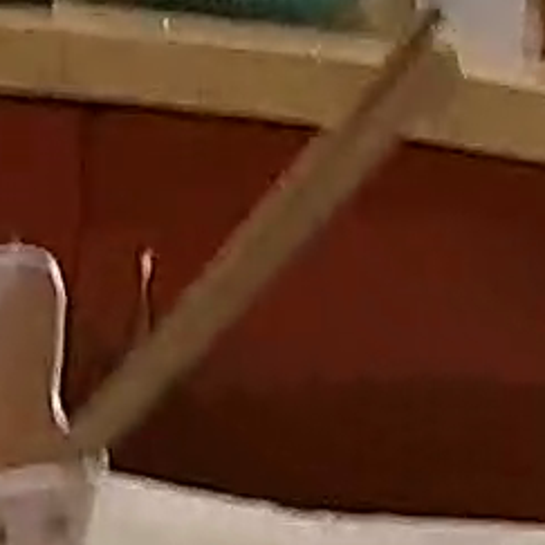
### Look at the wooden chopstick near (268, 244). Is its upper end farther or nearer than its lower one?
Nearer

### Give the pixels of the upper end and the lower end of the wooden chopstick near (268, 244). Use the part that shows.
(452, 25) and (72, 455)

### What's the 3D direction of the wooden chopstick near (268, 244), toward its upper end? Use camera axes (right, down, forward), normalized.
(0.68, -0.70, -0.21)

